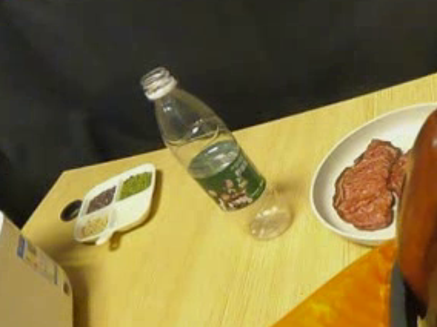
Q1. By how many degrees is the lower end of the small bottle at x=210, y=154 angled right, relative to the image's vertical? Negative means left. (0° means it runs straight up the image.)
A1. 38

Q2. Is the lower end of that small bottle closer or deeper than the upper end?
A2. Deeper.

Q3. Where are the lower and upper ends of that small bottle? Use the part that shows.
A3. x=276, y=233 and x=150, y=70

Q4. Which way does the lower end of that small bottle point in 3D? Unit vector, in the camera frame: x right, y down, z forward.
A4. (0.53, 0.77, 0.36)

